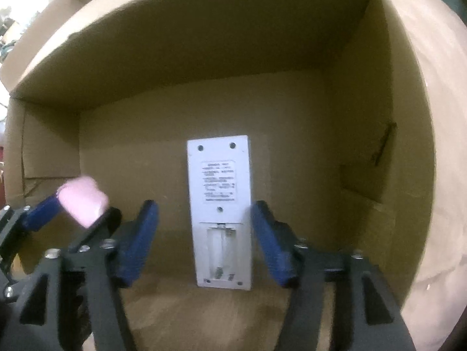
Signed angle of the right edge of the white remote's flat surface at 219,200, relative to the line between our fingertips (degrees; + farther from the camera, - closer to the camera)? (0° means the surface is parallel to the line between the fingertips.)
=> -17
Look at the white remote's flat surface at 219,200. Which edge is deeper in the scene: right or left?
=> left
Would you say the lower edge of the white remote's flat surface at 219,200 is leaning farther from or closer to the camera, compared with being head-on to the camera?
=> farther
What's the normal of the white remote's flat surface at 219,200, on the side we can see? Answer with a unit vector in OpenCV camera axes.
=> x=-0.16, y=0.09, z=-0.98
